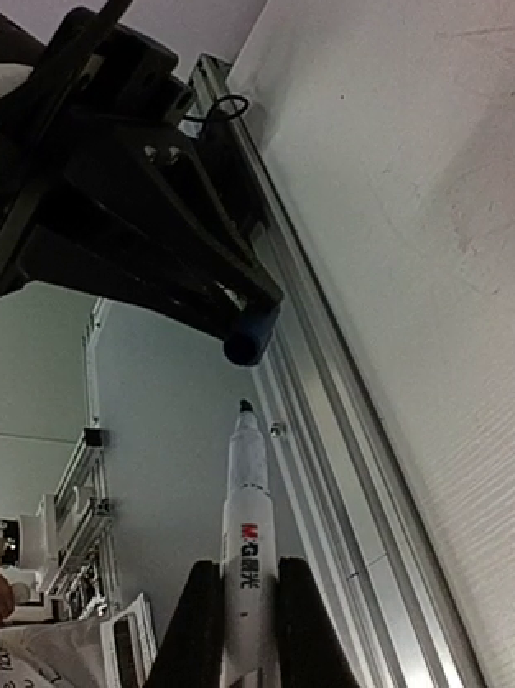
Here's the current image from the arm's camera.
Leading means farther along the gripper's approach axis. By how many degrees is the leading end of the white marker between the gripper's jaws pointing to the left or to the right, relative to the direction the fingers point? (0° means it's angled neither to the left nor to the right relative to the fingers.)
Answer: 0 deg.
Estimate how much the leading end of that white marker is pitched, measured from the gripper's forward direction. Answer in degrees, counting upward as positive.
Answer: -2
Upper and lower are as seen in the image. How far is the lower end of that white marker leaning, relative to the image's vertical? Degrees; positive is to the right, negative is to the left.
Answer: 0
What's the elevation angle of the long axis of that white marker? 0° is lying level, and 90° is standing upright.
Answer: 21 deg.
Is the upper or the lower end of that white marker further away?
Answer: The upper end.
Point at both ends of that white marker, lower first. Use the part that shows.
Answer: 249,687 and 249,402
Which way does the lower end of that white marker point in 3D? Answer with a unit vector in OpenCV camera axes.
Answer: [0.01, 0.49, -0.87]
